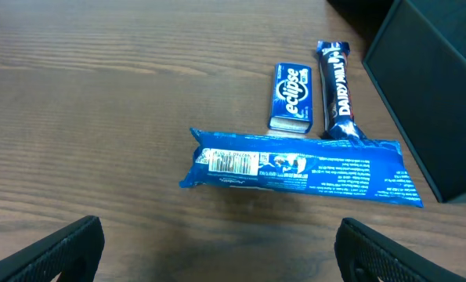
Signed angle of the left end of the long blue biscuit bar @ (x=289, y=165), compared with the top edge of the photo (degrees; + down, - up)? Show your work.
Ends: left (x=182, y=155); right (x=423, y=177)
Result: -5
